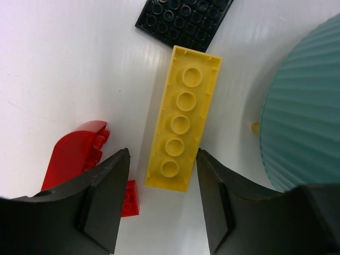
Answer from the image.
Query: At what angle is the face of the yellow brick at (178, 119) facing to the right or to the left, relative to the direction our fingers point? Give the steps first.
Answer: Normal (right, down, forward): [0.04, 0.22, -0.97]
Fingers: [0.00, -0.76, 0.65]
Result: Right by 3°.
